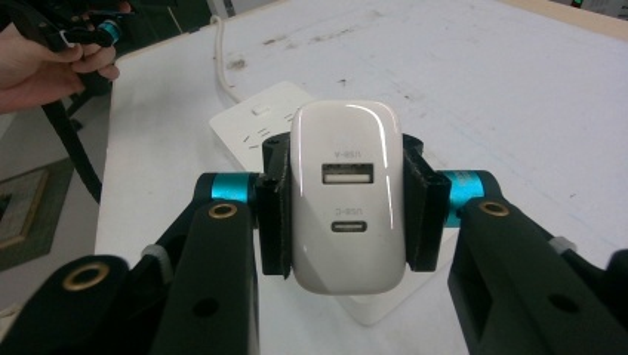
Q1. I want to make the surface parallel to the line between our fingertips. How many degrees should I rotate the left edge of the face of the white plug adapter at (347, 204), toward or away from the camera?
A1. Turn it 2° toward the camera.

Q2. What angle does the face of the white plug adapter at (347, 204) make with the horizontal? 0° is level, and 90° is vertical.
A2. 40°.

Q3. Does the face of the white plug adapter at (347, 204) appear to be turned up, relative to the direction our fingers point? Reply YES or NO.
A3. YES

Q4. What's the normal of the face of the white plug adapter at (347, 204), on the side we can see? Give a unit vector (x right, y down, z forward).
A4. x=-0.03, y=-0.07, z=-1.00

